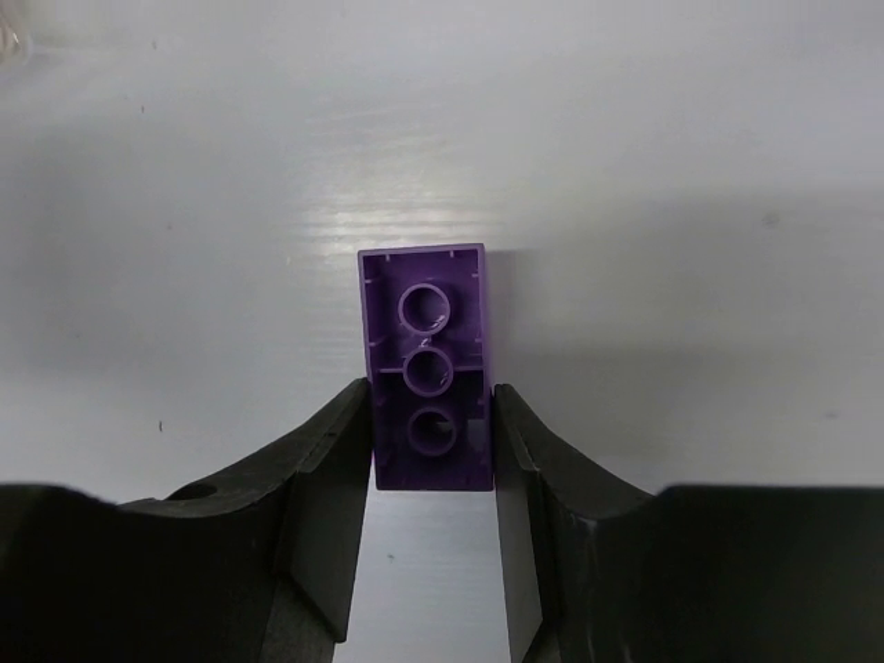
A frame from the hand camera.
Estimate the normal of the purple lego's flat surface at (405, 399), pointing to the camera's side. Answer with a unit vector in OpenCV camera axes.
x=-0.14, y=0.04, z=-0.99
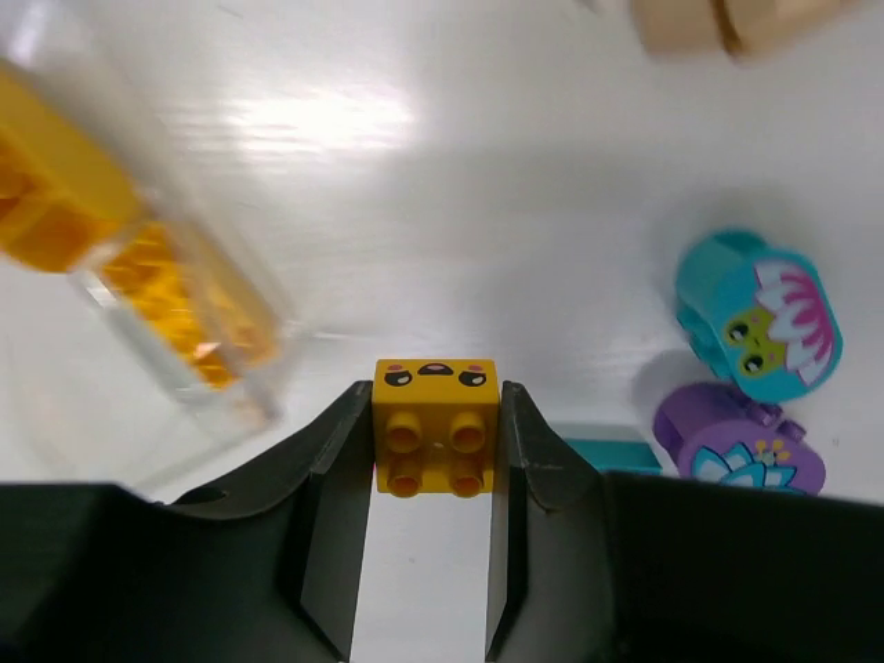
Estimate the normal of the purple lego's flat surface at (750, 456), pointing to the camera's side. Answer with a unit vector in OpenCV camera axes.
x=-0.03, y=0.37, z=-0.93
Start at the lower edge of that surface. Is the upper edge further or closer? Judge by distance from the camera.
Closer
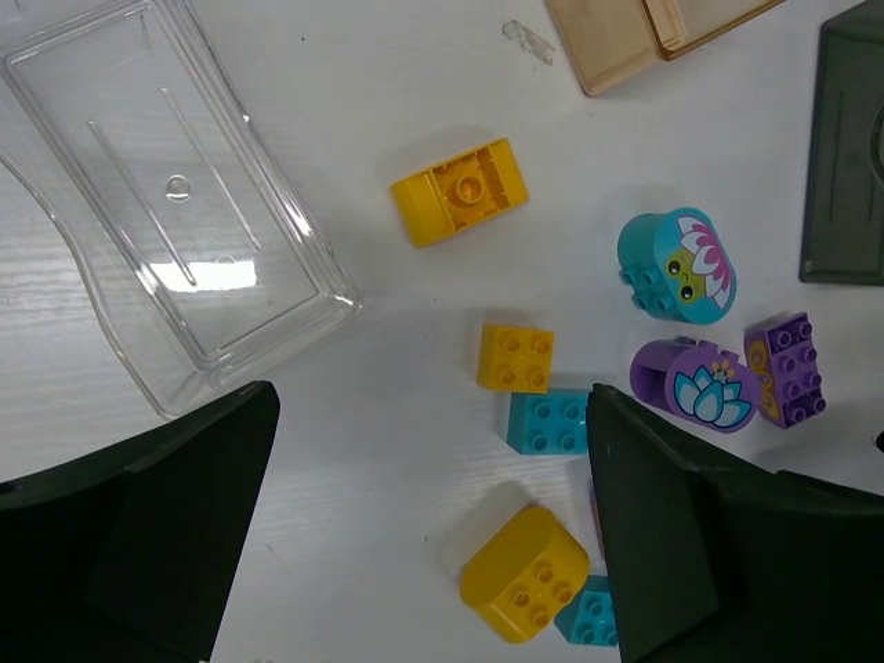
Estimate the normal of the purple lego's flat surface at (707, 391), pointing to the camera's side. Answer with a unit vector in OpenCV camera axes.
x=0.25, y=0.10, z=-0.96
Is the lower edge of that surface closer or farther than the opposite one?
Farther
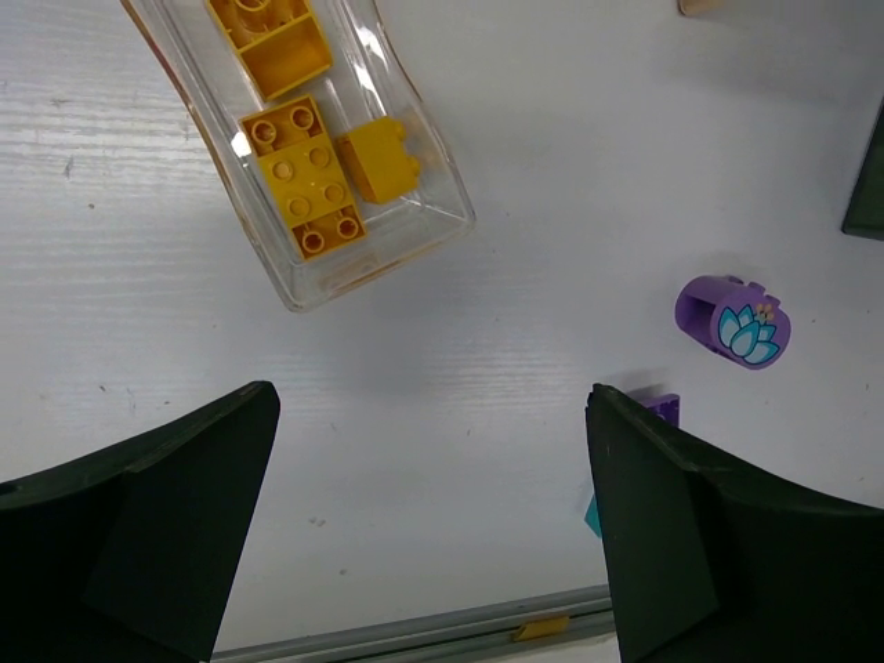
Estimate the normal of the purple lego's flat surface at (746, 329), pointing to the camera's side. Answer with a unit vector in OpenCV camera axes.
x=0.27, y=0.29, z=-0.92
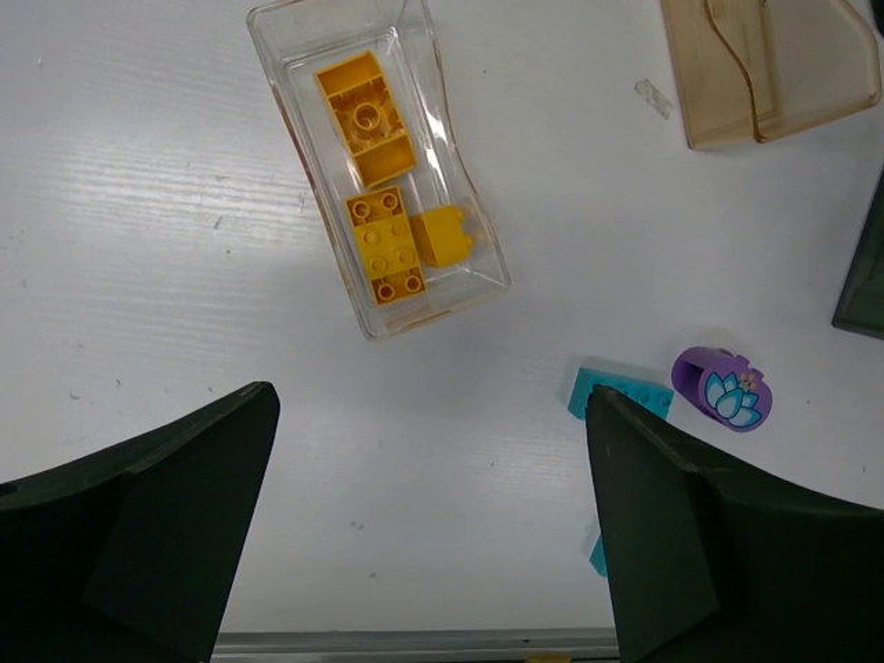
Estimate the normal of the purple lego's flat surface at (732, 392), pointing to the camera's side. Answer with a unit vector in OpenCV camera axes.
x=0.17, y=0.18, z=-0.97
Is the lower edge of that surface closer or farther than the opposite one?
Farther
